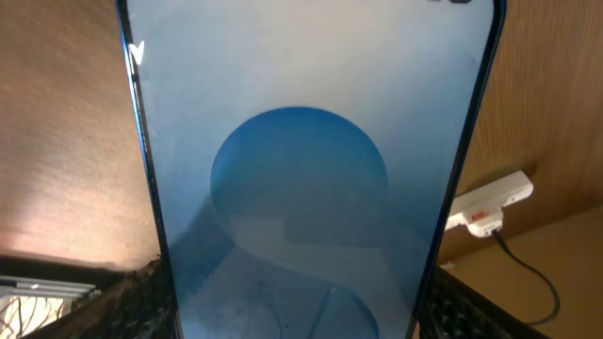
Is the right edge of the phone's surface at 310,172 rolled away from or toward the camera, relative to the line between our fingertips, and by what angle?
toward by 3°

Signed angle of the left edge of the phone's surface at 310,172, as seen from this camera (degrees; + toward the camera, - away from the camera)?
-2

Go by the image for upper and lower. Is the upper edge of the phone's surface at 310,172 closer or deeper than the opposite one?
closer

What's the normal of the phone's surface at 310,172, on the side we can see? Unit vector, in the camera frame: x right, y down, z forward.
(-0.05, 0.41, -0.91)

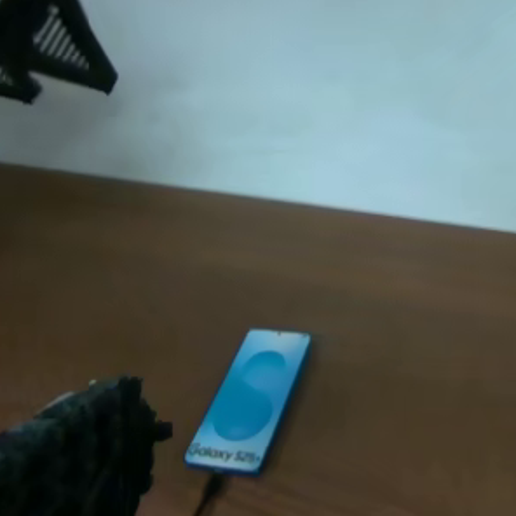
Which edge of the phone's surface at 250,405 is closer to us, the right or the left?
right

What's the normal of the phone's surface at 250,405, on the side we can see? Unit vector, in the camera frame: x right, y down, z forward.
(-0.21, -0.76, -0.62)

